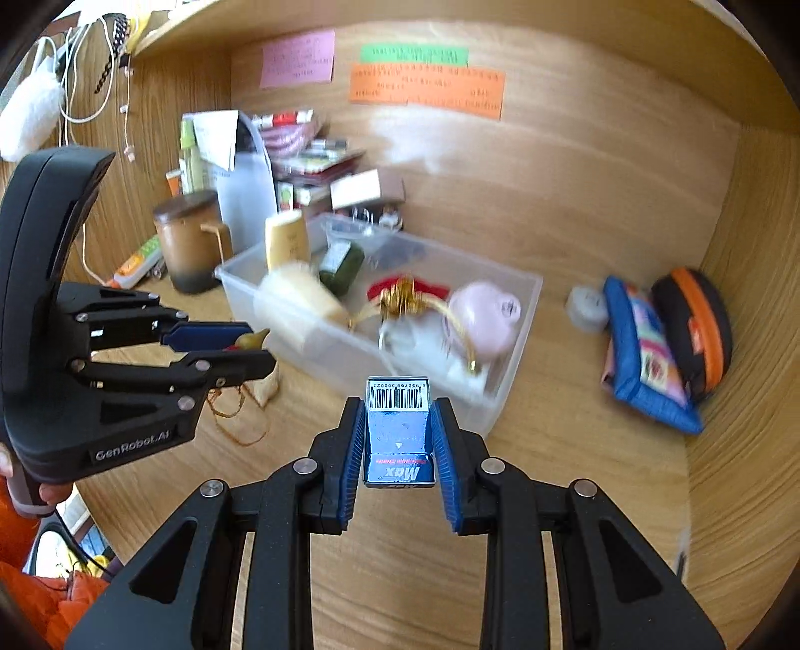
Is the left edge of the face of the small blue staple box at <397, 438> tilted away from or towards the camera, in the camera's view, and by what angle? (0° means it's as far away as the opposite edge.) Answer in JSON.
{"direction": "away", "degrees": 2}

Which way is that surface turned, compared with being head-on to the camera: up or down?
up

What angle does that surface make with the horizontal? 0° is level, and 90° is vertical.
16 deg

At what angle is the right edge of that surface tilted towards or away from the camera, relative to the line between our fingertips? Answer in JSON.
{"direction": "towards", "degrees": 3}

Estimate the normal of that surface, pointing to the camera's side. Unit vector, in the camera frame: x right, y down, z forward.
(-0.03, -0.57, -0.82)

